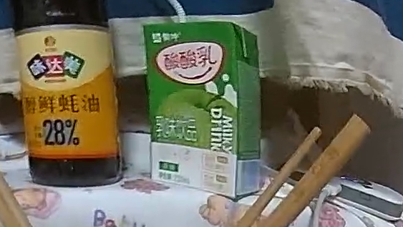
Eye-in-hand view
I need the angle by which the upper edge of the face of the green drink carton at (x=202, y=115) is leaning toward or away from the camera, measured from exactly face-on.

2 degrees away

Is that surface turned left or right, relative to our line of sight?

left

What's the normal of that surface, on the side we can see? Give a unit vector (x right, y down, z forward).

[-0.47, -0.03, -0.88]

